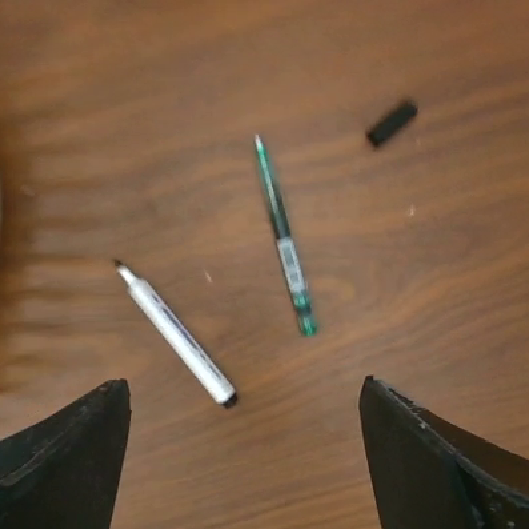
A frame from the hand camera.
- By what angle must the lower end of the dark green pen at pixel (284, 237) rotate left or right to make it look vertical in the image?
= Turn it left by 15°.
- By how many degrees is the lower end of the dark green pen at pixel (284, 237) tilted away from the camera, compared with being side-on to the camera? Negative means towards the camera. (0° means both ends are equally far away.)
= -5
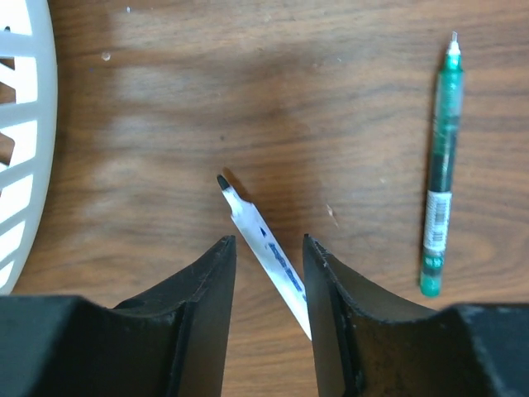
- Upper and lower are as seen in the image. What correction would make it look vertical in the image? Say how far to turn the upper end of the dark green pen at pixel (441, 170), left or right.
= Turn it left by 6°.
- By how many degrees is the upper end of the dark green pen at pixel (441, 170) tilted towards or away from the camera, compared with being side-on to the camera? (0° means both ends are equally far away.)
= Towards by 19°.
